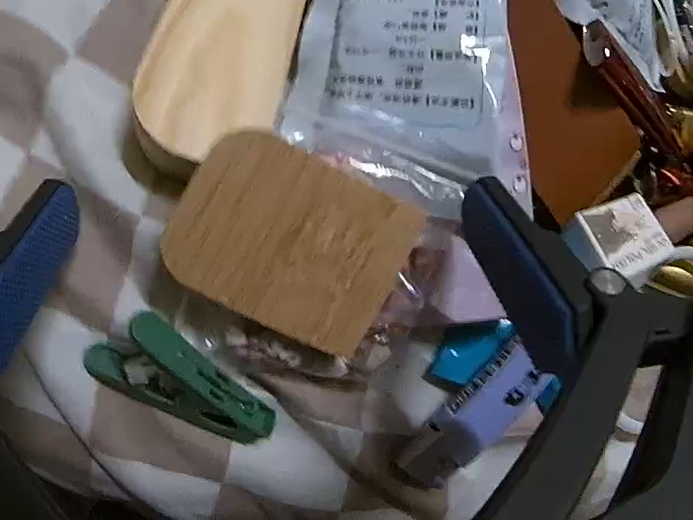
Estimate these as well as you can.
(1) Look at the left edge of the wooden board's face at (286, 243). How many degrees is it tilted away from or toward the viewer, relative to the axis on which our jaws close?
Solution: 3° toward
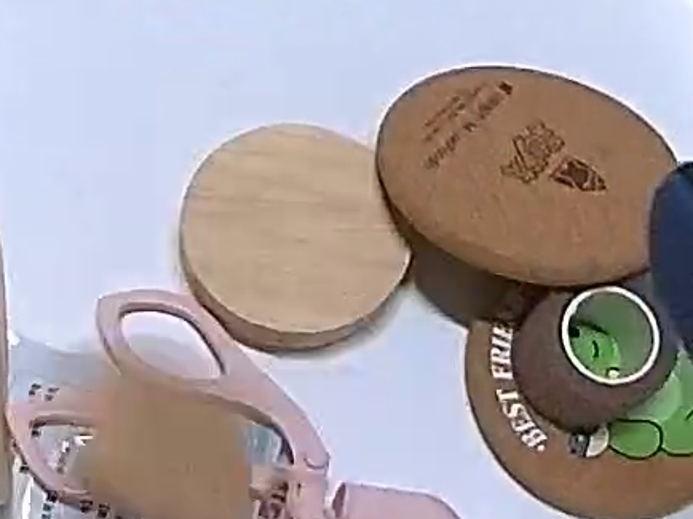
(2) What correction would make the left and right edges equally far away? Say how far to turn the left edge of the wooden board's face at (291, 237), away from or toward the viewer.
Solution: turn it 7° away from the viewer
